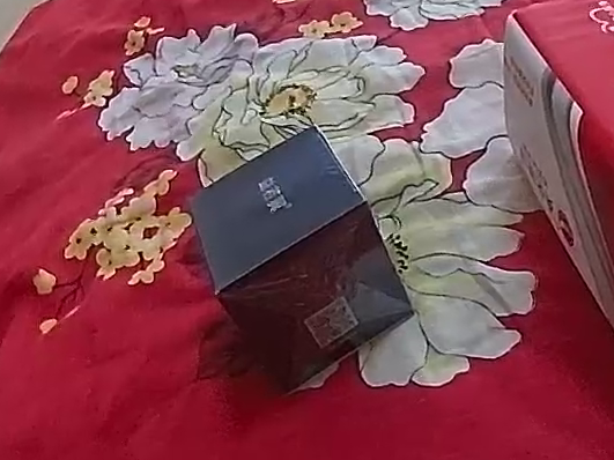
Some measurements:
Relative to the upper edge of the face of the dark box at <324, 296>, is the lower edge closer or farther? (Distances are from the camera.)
farther

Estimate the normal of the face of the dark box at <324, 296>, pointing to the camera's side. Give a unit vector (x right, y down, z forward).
x=0.30, y=0.49, z=-0.82

